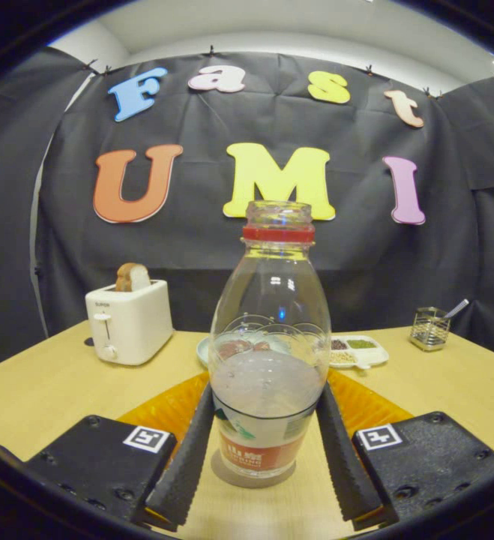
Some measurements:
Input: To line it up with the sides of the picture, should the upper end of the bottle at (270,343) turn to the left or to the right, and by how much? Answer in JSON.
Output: {"turn": "left", "degrees": 7}
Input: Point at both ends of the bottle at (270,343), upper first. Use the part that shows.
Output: (284,201) and (251,479)
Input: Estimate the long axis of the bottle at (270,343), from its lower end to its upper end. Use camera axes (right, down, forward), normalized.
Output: x=0.09, y=-0.99, z=0.04
